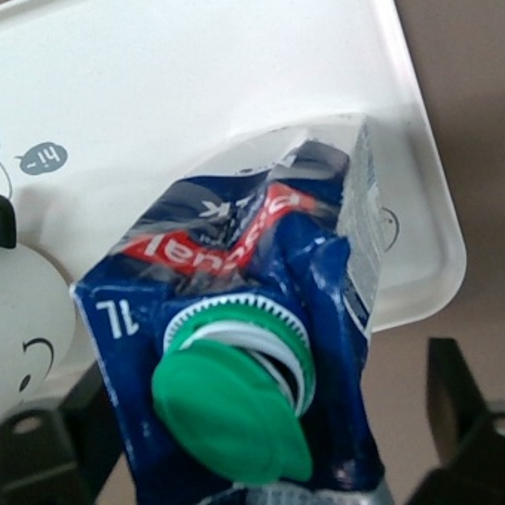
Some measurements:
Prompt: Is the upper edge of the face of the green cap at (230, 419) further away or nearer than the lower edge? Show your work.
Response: Normal (right, down, forward): [-0.32, 0.40, -0.86]
Result: Nearer.

